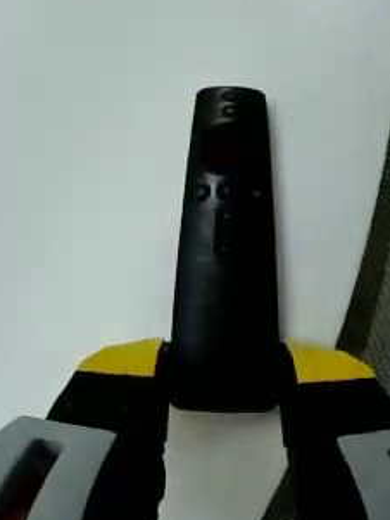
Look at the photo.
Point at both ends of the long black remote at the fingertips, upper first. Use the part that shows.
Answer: (232, 87) and (217, 412)
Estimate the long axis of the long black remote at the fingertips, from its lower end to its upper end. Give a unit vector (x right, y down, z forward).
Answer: x=0.08, y=-0.95, z=0.31
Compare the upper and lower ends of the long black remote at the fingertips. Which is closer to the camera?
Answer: The lower end
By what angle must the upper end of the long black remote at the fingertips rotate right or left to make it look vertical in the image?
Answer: Turn it left by 3°
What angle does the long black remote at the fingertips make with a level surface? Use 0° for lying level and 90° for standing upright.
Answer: 4°
